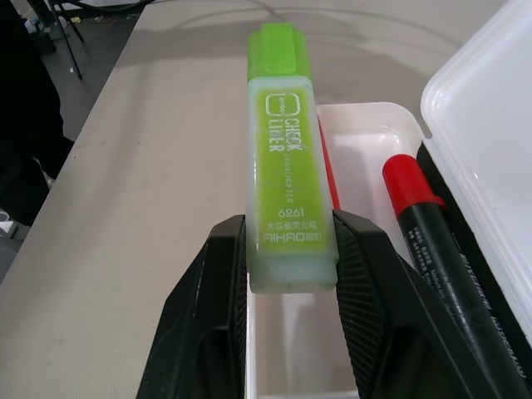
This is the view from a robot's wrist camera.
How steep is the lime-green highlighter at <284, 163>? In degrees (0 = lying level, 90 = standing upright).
7 degrees
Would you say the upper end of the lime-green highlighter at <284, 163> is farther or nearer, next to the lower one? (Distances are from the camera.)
farther
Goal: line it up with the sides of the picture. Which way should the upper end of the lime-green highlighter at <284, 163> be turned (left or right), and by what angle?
turn it right by 4 degrees
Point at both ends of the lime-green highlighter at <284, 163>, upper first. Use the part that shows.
<273, 23> and <293, 292>
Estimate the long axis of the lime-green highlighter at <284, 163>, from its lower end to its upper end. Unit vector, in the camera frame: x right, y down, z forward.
[-0.03, -0.87, 0.50]
